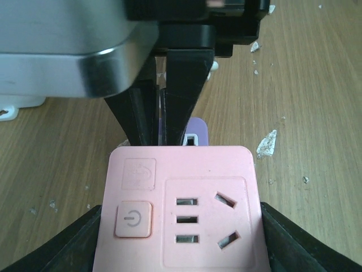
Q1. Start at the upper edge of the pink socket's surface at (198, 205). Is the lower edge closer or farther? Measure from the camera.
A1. closer

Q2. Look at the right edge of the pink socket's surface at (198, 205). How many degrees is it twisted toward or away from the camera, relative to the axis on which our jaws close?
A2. 0 degrees

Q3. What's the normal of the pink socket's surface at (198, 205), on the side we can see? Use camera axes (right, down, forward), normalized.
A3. (-0.01, -0.47, -0.88)

